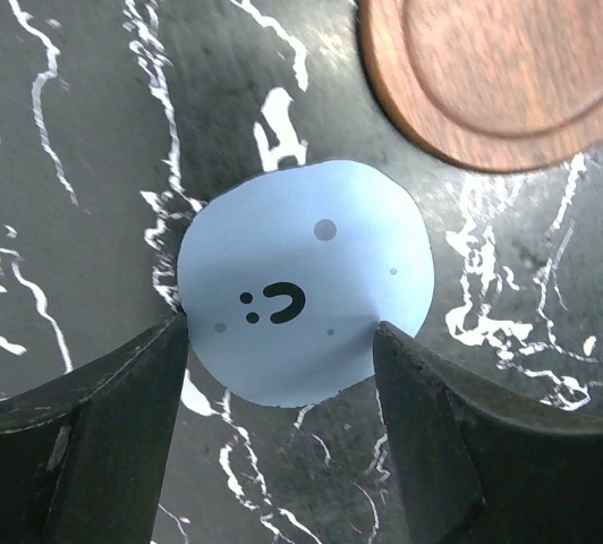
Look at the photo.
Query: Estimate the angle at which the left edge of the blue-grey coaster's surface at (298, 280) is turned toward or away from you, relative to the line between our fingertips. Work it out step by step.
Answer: Normal (right, down, forward): (0.08, 0.40, -0.91)
Line between the fingertips: (1.00, 0.00, 0.03)
Result: 3° toward.
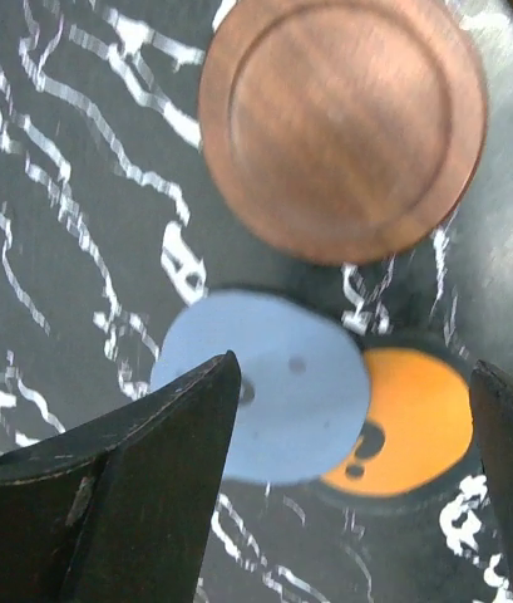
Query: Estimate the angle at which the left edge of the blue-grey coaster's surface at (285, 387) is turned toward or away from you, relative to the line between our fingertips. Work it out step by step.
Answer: Normal (right, down, forward): (-0.31, 0.29, -0.91)
Line between the fingertips: (0.98, 0.00, -0.21)
Result: 6° away.
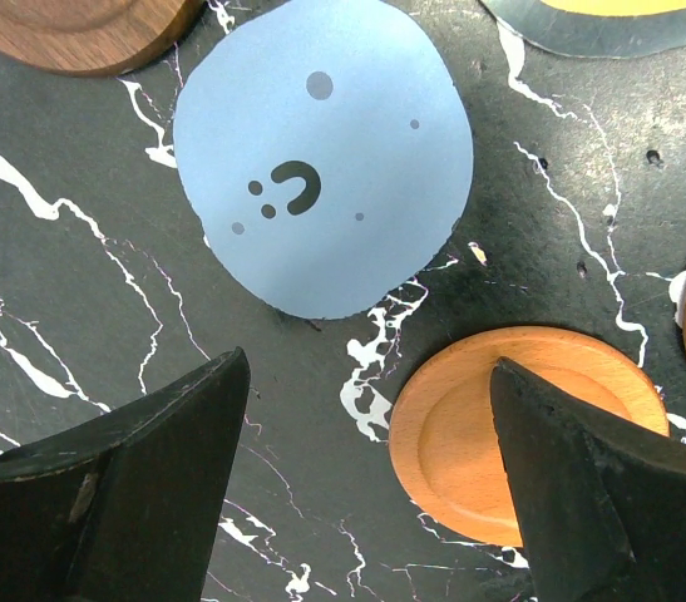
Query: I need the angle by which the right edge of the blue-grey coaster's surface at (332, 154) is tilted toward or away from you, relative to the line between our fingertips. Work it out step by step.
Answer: Normal (right, down, forward): (-0.18, 0.41, -0.89)
Line between the fingertips: (1.00, 0.00, -0.07)
Result: 7° toward.
